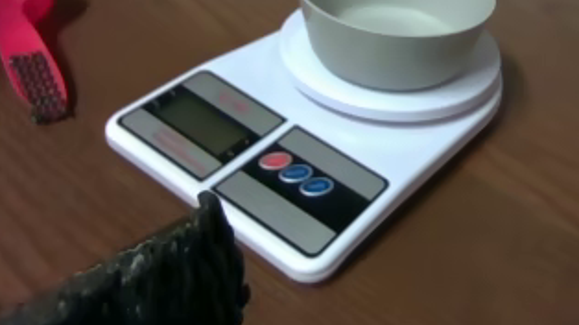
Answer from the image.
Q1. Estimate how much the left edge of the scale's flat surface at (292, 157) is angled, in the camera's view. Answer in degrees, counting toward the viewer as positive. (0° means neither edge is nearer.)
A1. -8

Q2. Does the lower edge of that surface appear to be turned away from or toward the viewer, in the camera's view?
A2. Toward

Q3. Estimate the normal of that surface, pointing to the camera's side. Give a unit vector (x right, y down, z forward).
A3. x=-0.10, y=-0.67, z=-0.74

